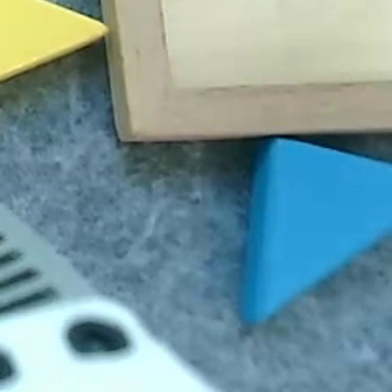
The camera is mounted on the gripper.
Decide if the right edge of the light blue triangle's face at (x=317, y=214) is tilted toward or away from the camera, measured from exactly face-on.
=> Away
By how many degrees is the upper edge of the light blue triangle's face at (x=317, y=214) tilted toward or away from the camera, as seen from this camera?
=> 4° away
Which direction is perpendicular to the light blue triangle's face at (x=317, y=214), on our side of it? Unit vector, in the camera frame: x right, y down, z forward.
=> x=0.31, y=-0.07, z=-0.95
